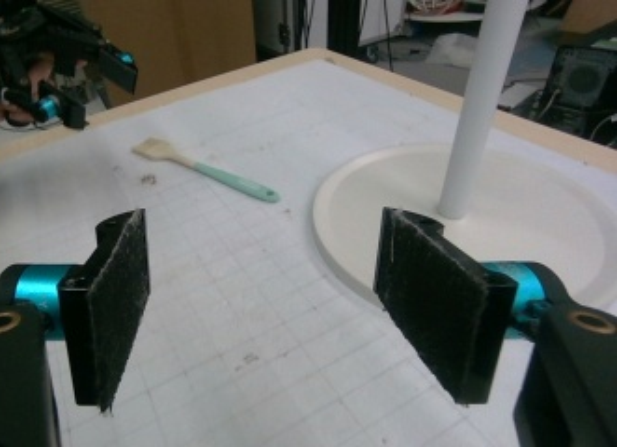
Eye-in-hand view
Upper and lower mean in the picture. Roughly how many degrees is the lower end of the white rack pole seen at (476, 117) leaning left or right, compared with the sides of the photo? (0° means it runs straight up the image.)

16 degrees left

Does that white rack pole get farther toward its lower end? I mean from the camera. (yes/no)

Yes

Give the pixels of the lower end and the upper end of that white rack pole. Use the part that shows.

(447, 217) and (510, 0)

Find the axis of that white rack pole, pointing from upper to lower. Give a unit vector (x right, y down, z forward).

x=-0.02, y=0.78, z=0.63

